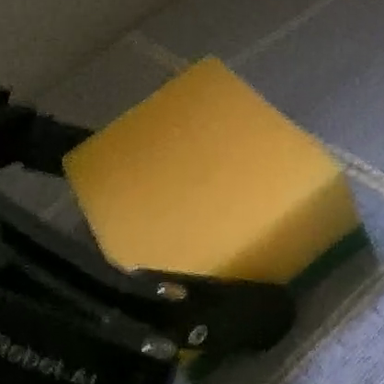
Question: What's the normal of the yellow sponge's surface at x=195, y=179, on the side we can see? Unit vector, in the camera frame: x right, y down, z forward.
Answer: (-0.42, -0.67, -0.61)

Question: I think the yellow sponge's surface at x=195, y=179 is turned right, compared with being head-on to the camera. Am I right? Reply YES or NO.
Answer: NO

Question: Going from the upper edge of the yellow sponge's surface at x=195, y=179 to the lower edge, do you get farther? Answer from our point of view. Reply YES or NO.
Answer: NO

